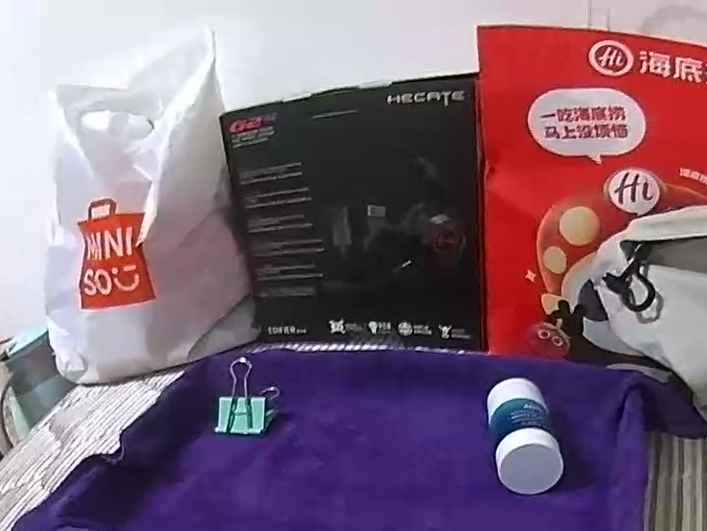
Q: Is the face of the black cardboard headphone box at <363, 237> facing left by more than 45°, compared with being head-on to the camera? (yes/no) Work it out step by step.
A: Normal (right, down, forward): [-0.41, 0.30, -0.86]
Result: No
